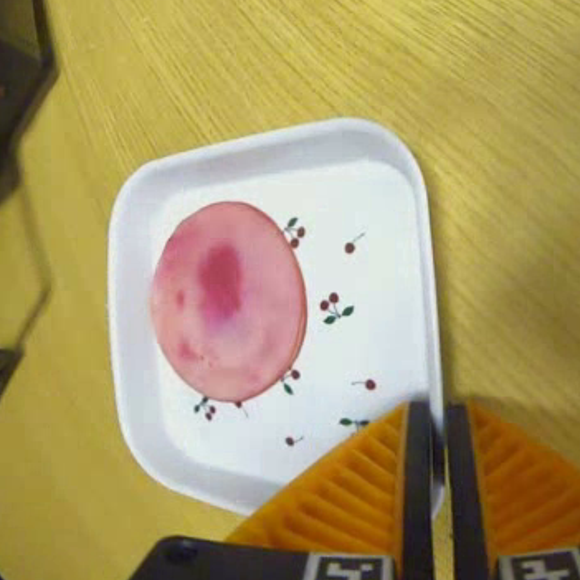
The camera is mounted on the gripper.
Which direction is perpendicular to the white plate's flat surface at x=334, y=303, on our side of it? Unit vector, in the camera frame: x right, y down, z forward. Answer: x=-0.54, y=-0.01, z=-0.84
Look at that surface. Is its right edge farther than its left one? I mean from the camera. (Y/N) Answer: N
